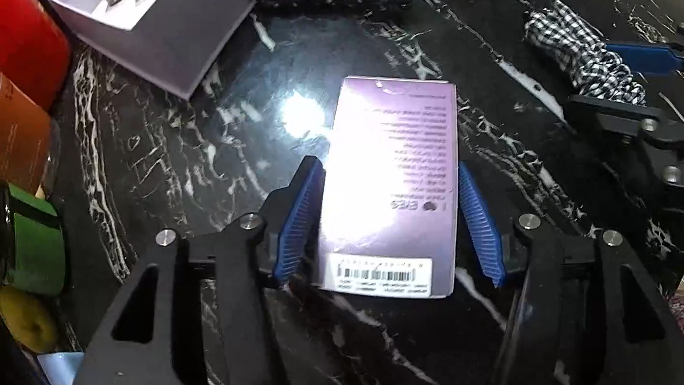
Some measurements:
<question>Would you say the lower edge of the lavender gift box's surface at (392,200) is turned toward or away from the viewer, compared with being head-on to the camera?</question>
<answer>toward</answer>
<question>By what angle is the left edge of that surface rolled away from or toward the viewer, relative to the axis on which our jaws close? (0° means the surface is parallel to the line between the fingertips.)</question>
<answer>away by 1 degree</answer>
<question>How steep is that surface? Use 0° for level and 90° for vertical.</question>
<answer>1 degree</answer>
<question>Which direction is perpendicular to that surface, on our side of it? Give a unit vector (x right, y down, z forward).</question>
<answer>(-0.13, -0.21, -0.97)</answer>
